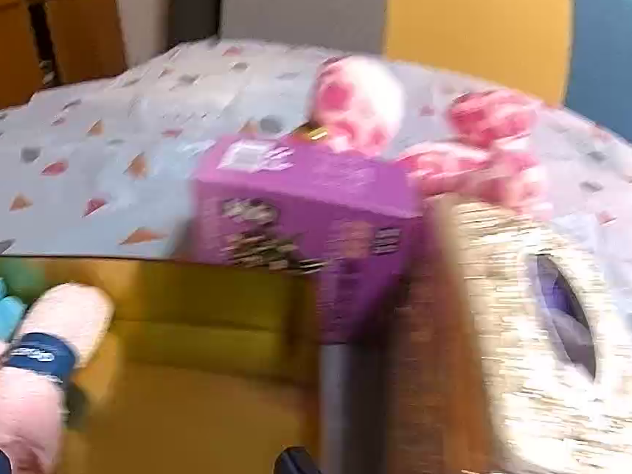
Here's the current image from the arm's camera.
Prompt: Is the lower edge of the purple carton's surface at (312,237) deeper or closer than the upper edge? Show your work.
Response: Normal (right, down, forward): x=-0.10, y=0.53, z=-0.84
Result: deeper

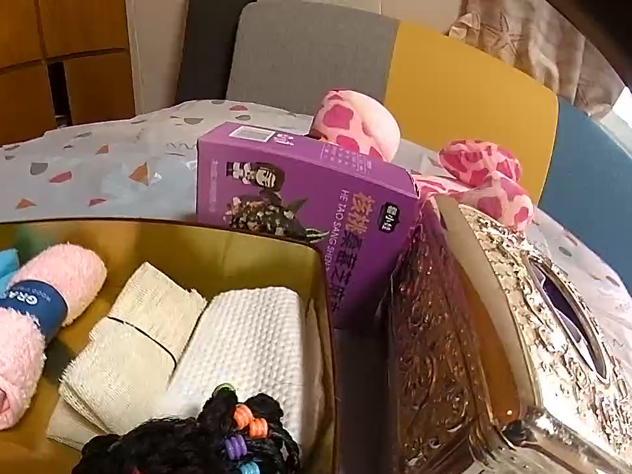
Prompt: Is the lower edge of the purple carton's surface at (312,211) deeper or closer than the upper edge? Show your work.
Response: Normal (right, down, forward): x=-0.10, y=0.39, z=-0.91
Result: deeper

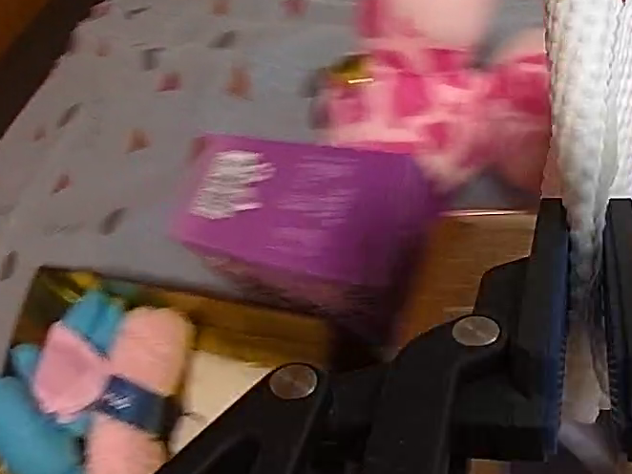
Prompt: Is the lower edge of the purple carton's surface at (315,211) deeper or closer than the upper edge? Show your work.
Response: Normal (right, down, forward): x=-0.47, y=-0.41, z=-0.78
Result: closer

